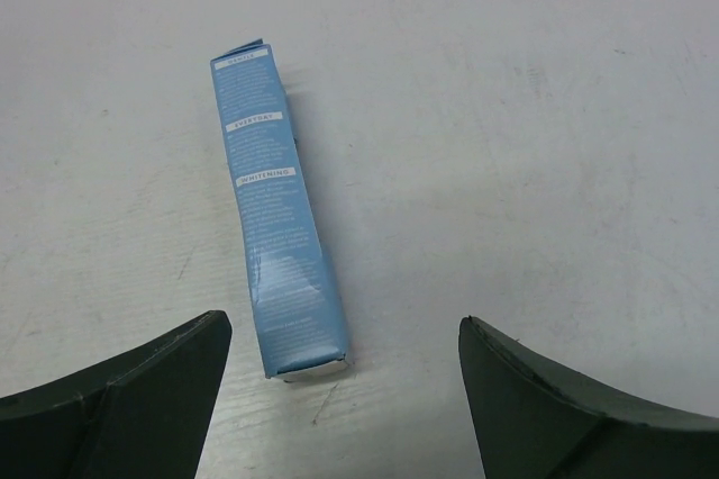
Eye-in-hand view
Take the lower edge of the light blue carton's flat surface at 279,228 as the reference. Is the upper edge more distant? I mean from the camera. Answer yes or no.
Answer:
Yes.
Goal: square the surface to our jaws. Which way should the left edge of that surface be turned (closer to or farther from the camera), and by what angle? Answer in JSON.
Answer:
{"turn": "closer", "degrees": 1}
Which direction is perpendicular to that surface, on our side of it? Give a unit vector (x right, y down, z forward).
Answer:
x=-0.03, y=-0.37, z=-0.93
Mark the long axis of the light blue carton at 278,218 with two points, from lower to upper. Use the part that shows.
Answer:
311,376 and 243,42
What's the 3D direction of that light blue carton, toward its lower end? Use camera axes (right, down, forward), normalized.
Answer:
x=0.24, y=0.90, z=-0.37
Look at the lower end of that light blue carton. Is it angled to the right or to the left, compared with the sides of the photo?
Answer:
Right.
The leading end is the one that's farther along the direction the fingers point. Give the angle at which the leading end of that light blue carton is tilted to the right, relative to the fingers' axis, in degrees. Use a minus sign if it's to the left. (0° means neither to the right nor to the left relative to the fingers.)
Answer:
-15
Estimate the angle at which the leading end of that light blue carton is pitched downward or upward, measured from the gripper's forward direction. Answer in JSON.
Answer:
{"direction": "up", "degrees": 22}
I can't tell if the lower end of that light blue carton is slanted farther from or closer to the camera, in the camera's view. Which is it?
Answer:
Closer.
